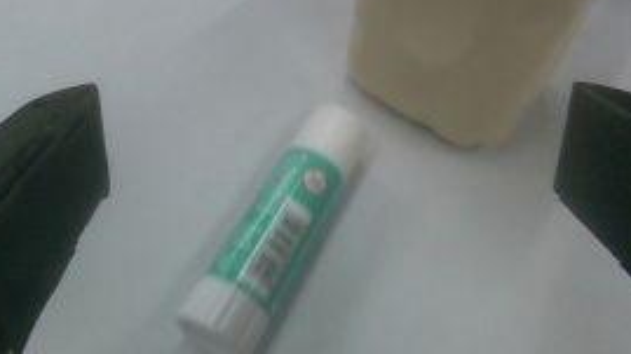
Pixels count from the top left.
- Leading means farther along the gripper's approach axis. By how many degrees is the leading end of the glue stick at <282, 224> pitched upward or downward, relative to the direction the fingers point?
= Upward by 26 deg
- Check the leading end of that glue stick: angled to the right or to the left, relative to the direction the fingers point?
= To the right
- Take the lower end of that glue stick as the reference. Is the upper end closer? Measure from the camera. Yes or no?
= No
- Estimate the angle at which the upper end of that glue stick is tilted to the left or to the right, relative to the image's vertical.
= To the right by 30 deg
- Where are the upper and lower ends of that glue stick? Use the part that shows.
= <347, 111> and <207, 351>
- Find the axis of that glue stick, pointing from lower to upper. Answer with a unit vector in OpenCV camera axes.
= x=0.43, y=-0.73, z=0.53
